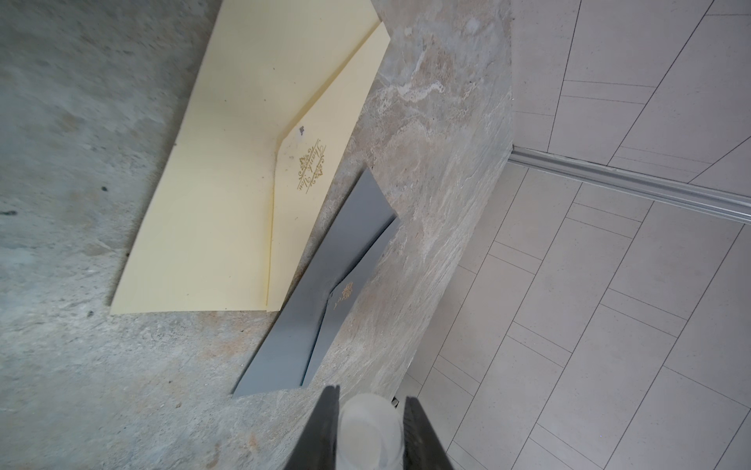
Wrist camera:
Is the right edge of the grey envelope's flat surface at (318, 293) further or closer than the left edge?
Further
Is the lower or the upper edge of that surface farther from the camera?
The lower edge
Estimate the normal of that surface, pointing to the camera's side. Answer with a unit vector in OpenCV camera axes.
(0.78, 0.38, -0.50)
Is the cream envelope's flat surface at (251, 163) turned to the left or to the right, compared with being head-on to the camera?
To the right
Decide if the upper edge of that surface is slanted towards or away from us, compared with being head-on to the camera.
Towards us
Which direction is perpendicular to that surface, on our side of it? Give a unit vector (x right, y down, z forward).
(0.77, 0.37, -0.51)
